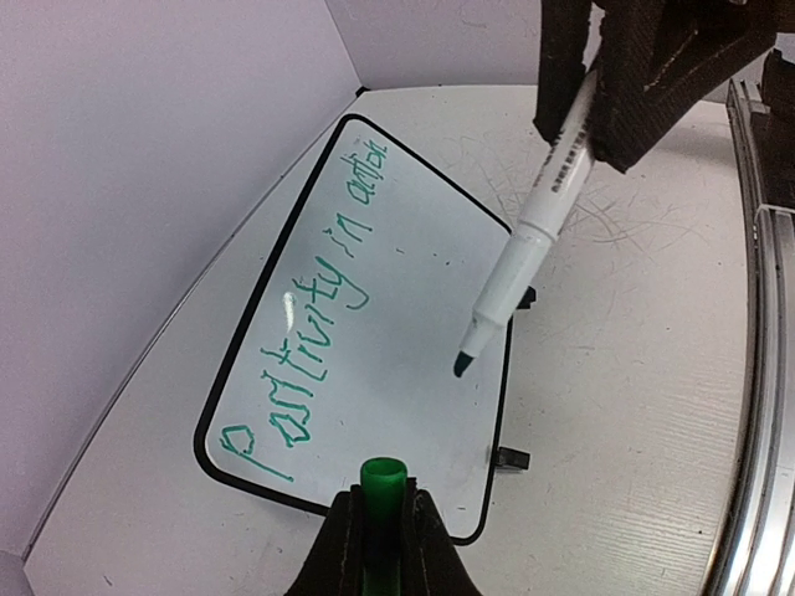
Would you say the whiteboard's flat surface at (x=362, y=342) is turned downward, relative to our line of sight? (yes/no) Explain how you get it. Normal (right, down, forward): [0.62, -0.31, -0.72]
Result: no
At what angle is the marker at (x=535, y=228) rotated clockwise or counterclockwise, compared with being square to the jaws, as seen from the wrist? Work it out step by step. Ends: upper (x=602, y=74); lower (x=458, y=376)
Axis, lower to upper (right, down, forward): [0.44, -0.88, -0.16]
Fingers: [-0.02, -0.45, 0.89]
Result: 27° CW
